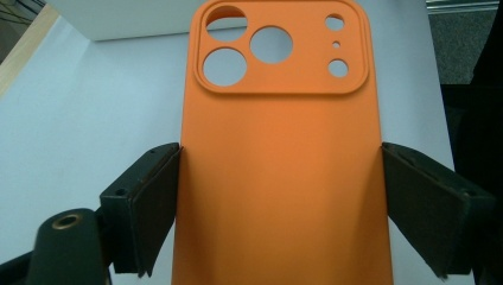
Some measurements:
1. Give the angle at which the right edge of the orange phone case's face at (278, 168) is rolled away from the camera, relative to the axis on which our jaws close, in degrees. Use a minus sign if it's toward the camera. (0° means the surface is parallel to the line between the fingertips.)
-2
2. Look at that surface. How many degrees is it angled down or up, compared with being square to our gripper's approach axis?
Up by 29 deg.
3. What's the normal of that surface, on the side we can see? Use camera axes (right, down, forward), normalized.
[-0.03, -0.20, -0.98]
